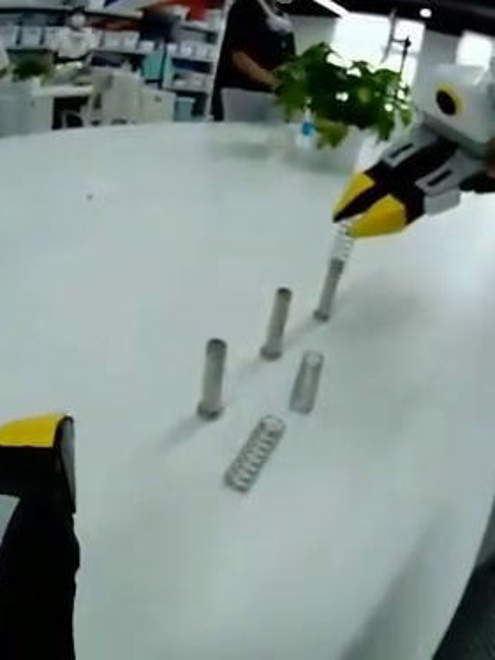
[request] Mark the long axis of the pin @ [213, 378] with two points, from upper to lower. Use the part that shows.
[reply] [217, 338] and [209, 418]
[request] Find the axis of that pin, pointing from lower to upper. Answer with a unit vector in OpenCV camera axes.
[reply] (0.14, -0.78, -0.61)
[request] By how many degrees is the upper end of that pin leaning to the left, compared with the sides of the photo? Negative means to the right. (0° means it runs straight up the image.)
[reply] -6
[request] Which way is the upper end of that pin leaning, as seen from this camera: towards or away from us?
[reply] towards us
